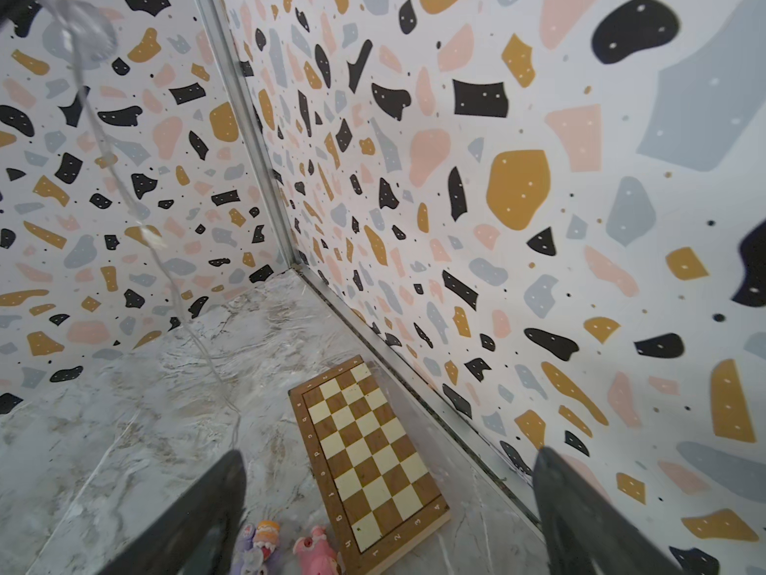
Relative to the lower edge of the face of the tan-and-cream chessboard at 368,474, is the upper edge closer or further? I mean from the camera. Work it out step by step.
Normal (right, down, forward): [-0.13, -0.76, -0.64]
Result: further
